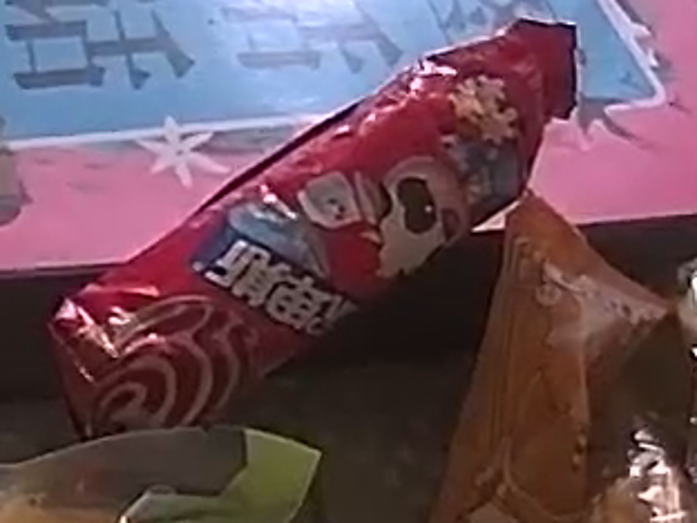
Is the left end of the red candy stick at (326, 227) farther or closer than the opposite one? closer
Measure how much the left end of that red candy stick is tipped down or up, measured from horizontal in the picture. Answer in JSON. {"direction": "down", "degrees": 36}
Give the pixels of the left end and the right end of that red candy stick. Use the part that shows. (69, 411) and (580, 42)
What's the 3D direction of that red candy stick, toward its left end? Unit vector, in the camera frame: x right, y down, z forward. x=-0.70, y=0.51, z=-0.50
